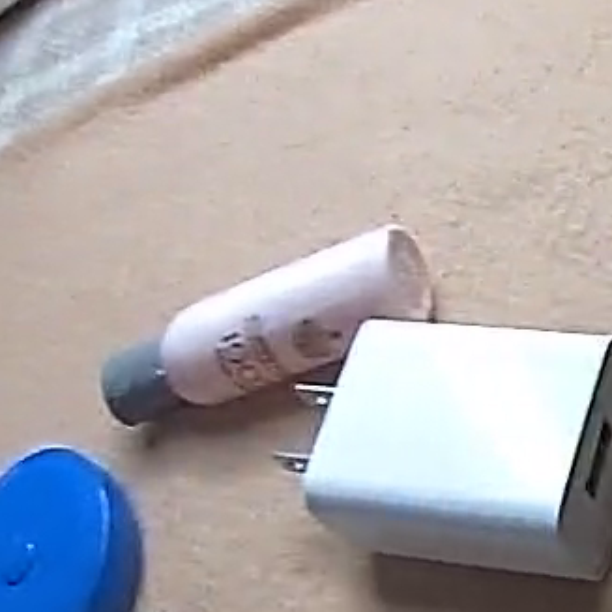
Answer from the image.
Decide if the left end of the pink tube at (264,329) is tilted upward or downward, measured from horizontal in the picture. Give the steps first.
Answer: Ends: left (109,407); right (422,258)
Result: Down.
